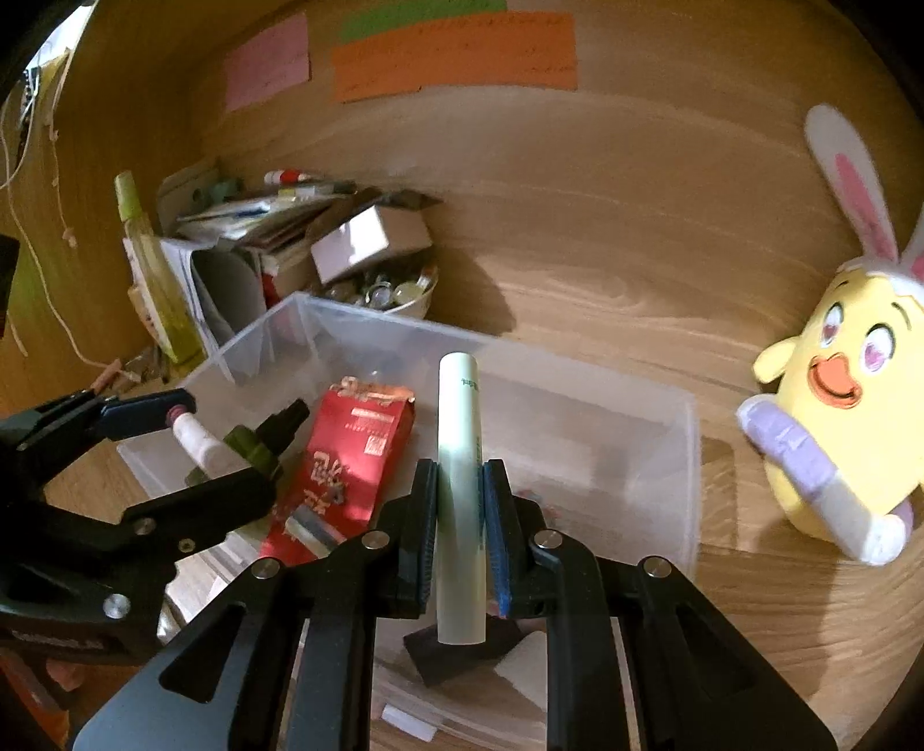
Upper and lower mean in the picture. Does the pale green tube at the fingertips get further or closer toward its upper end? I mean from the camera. Further.
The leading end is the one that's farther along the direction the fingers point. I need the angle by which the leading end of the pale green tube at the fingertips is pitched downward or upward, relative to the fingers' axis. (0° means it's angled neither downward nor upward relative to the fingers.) 43 degrees up.
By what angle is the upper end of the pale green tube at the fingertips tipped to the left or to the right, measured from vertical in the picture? 1 degree left.
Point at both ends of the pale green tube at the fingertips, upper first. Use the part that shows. (458, 352) and (461, 645)
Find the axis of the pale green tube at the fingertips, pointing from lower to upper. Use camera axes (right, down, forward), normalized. [-0.02, -0.84, 0.55]
